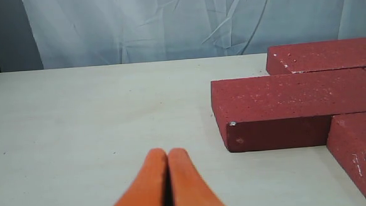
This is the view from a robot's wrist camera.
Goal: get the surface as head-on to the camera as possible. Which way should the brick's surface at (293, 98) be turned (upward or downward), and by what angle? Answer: turn it 60° downward
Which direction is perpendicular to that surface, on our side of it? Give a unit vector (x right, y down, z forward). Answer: (-0.05, -0.85, -0.52)
